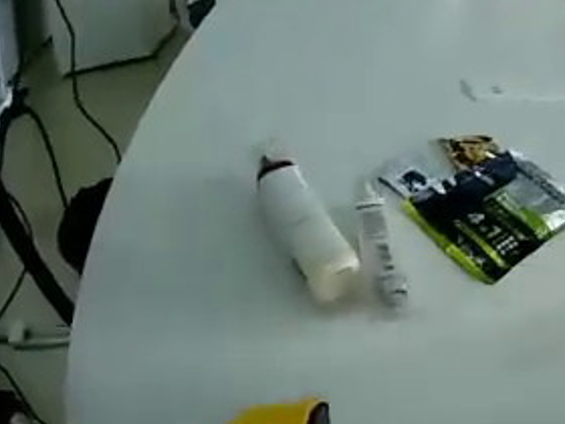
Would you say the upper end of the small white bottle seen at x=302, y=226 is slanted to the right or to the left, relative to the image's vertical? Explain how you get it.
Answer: Ends: upper x=263, y=156; lower x=346, y=293
Result: left
